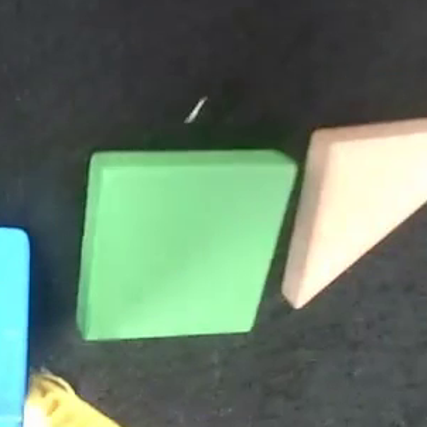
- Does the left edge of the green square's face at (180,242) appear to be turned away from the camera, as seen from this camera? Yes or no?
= No.
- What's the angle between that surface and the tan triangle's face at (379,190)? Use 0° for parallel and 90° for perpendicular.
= 1 deg.
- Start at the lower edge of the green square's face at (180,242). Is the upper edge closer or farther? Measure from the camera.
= Closer.
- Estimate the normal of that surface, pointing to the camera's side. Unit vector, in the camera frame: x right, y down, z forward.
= [0.40, 0.44, -0.80]
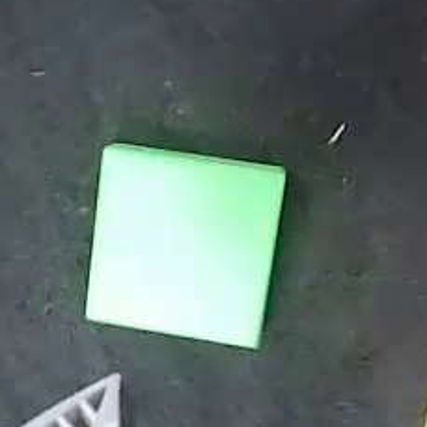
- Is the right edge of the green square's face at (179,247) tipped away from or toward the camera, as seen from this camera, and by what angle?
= Toward the camera by 7 deg.
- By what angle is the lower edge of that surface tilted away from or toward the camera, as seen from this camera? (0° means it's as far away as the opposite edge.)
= Away from the camera by 11 deg.
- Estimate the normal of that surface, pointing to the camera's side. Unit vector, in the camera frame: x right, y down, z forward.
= [-0.08, 0.16, -0.98]
